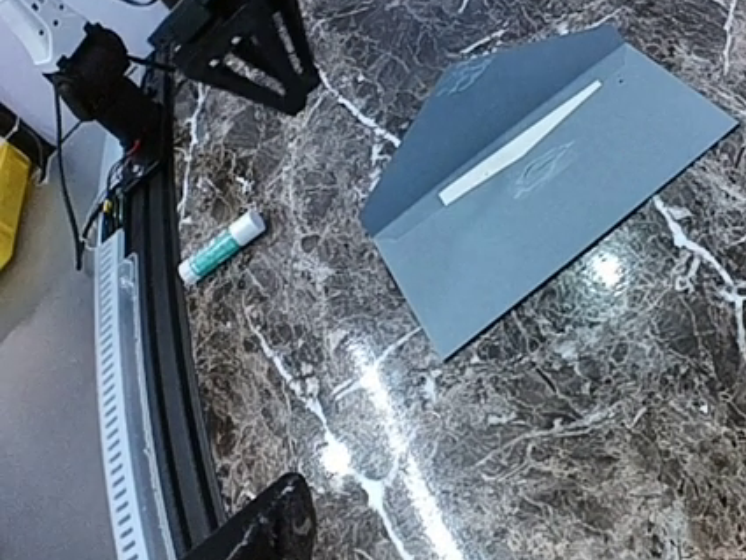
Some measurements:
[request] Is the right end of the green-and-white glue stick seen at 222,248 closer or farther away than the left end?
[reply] closer
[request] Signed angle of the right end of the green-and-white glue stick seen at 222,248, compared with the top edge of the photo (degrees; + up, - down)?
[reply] 38
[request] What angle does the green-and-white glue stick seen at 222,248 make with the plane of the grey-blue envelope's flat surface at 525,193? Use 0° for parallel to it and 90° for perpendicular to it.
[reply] 0°
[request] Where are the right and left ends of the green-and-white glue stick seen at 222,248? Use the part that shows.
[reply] 262,217 and 181,280
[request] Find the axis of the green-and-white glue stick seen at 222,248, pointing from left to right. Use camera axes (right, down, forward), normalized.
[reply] x=0.80, y=-0.53, z=-0.27
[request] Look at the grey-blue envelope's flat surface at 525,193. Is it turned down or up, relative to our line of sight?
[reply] up
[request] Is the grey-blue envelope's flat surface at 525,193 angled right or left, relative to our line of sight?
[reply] left
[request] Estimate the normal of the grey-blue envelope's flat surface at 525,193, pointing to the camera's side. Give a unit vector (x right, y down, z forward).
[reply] x=-0.53, y=-0.42, z=-0.73
